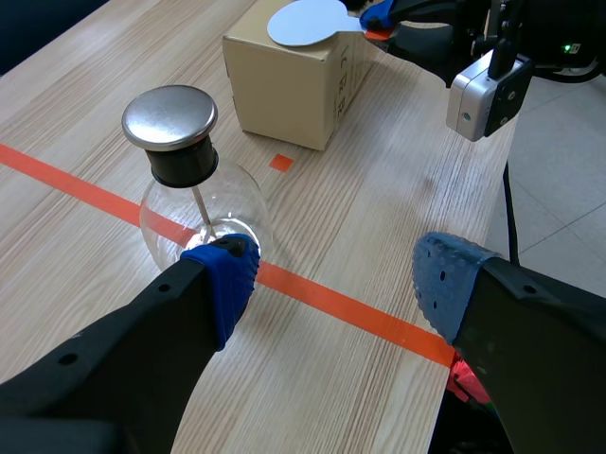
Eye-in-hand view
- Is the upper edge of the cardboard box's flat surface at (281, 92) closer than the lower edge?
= yes
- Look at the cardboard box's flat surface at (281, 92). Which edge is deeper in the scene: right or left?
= left
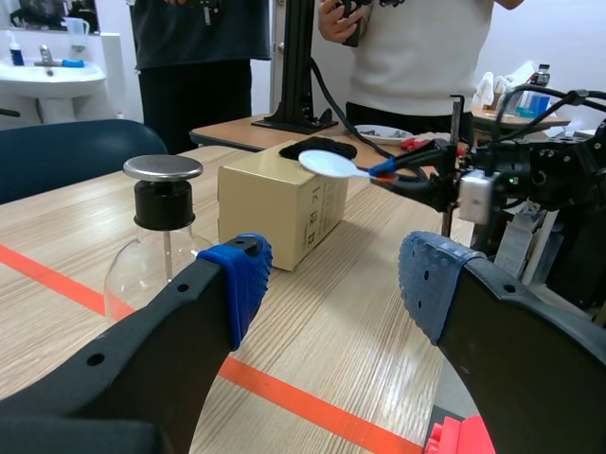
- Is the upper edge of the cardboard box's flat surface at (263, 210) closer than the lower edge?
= yes
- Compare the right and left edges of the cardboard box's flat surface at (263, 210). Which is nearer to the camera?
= right
